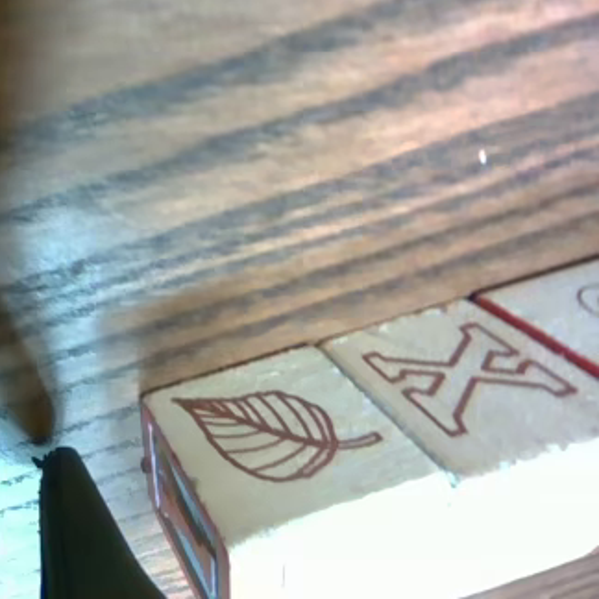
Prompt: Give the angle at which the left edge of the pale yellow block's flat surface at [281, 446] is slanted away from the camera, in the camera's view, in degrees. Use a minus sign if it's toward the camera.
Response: -5

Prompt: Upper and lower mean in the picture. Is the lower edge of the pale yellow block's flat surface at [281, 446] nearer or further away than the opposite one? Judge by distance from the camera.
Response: nearer

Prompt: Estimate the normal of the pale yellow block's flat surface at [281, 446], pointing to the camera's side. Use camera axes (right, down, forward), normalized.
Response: (0.04, -0.82, -0.57)

